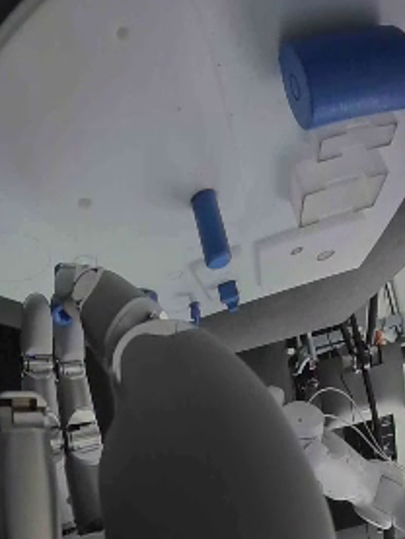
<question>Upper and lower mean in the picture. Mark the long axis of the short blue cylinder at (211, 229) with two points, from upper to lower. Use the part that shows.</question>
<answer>(201, 190) and (220, 268)</answer>
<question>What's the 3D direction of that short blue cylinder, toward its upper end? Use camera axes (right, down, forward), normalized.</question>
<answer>x=-0.23, y=-0.90, z=0.36</answer>
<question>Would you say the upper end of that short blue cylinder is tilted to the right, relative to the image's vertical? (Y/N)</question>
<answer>N</answer>
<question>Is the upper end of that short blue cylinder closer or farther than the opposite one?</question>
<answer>Farther</answer>
